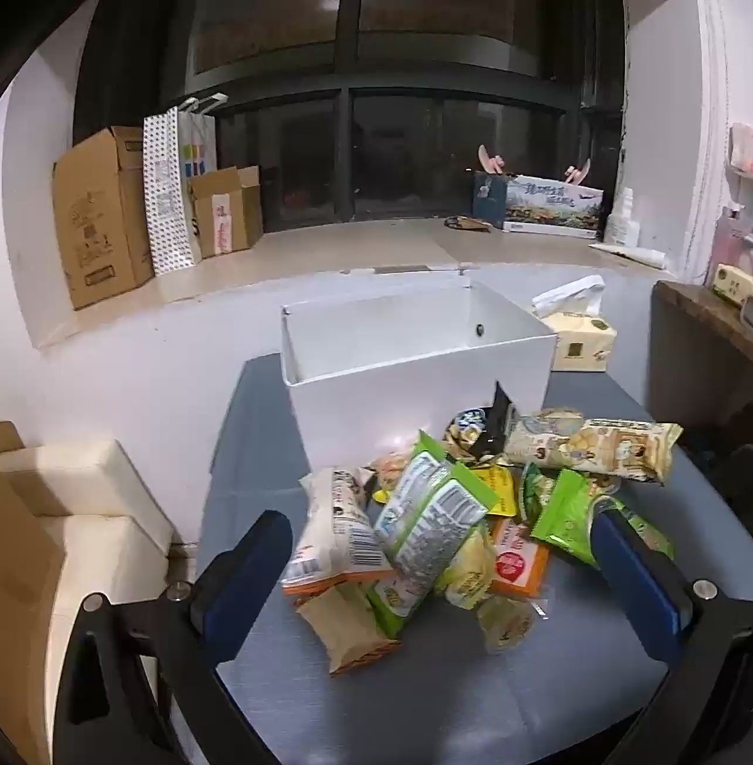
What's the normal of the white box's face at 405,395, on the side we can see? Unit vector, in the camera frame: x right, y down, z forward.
[0.27, 0.52, -0.81]
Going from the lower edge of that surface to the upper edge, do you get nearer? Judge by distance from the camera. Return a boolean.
True
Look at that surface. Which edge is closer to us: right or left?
The left edge.
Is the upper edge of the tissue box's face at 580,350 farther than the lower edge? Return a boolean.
False
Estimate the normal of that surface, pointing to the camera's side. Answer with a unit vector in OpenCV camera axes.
[-0.08, 0.55, -0.83]
